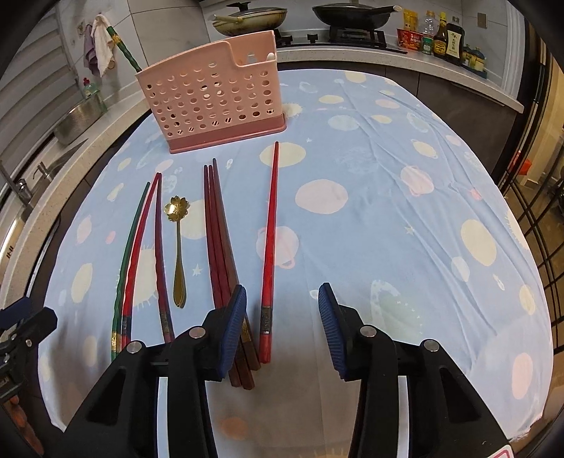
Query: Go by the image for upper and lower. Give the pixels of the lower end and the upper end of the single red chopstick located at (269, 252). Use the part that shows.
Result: (264, 363) and (277, 141)
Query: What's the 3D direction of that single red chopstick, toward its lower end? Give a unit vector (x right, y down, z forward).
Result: [-0.02, 0.81, -0.58]
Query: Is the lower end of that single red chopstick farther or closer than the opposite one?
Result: Closer.
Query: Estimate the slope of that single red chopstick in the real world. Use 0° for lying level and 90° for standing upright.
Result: 0 deg.
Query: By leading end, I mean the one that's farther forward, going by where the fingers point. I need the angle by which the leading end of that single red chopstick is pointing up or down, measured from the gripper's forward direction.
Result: Up by 42 deg.
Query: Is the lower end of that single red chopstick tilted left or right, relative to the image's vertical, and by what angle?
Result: Left by 3 deg.
